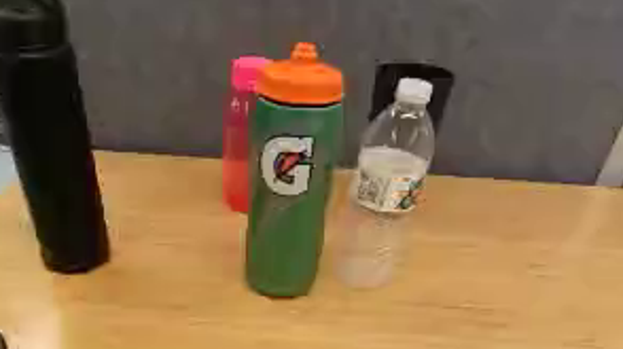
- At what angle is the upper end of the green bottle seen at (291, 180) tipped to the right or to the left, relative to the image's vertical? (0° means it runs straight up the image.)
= 6 degrees right
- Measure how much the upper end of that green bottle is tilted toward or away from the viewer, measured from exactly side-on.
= 23 degrees toward
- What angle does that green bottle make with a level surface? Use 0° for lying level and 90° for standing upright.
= 90 degrees
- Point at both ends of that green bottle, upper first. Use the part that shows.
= (306, 45) and (278, 297)
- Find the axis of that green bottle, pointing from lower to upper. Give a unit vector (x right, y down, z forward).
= [0.11, -0.93, -0.36]
